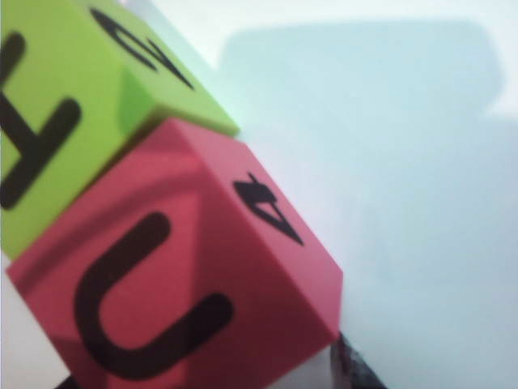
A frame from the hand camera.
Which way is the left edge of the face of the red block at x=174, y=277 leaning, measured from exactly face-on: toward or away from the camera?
away

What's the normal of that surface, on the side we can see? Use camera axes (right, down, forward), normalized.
(-0.16, 0.02, -0.99)

